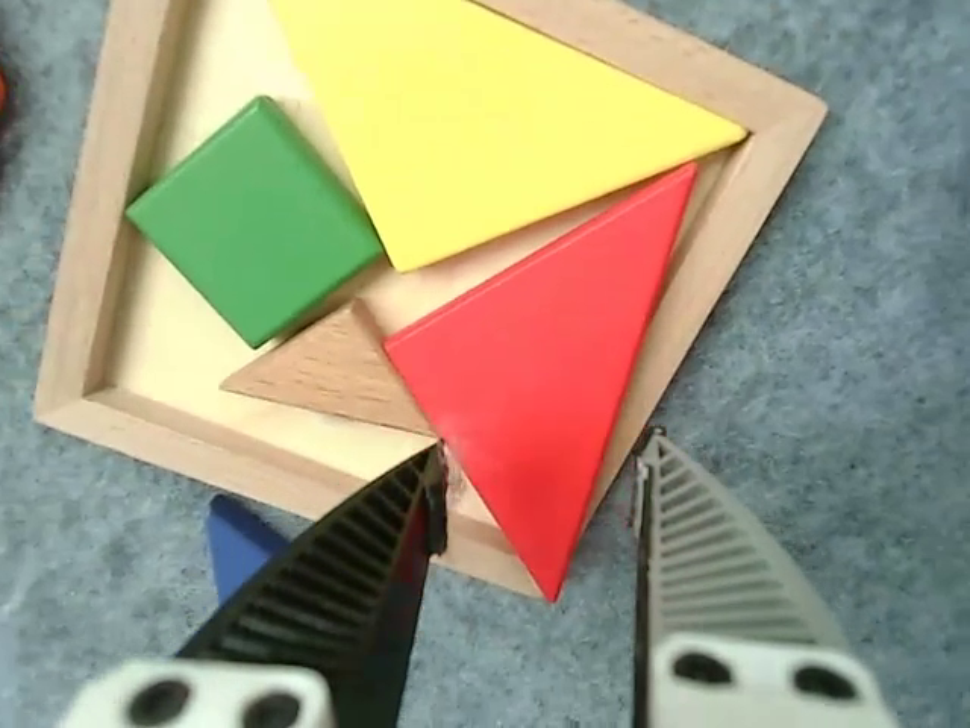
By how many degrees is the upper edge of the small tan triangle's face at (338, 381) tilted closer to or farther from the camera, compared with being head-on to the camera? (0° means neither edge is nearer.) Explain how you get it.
Normal (right, down, forward): (-0.04, 0.40, -0.92)
Result: Closer by 26°.

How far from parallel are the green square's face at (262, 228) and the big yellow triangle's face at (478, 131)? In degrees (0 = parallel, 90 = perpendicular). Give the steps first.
Normal (right, down, forward): (-0.02, 0.37, -0.93)
Other normal: (-0.01, 0.35, -0.93)
Result: 1°.

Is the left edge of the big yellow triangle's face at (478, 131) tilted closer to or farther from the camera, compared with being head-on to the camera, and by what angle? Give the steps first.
Normal (right, down, forward): (-0.01, 0.35, -0.93)
Result: Farther by 1°.

